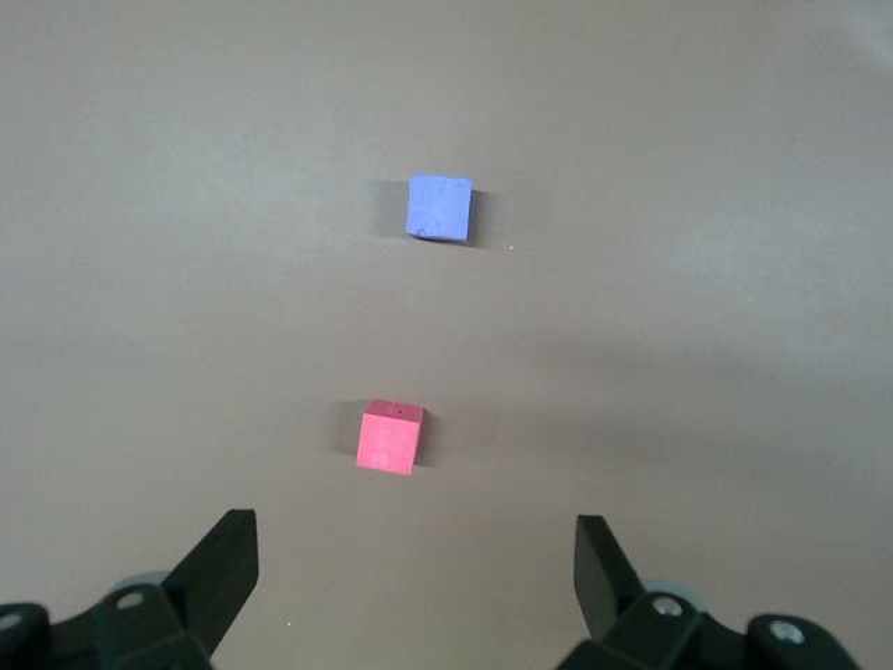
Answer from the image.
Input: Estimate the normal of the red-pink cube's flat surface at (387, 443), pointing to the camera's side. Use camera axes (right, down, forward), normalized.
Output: (-0.03, 0.12, -0.99)
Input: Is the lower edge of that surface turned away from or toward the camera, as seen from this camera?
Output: Away from the camera
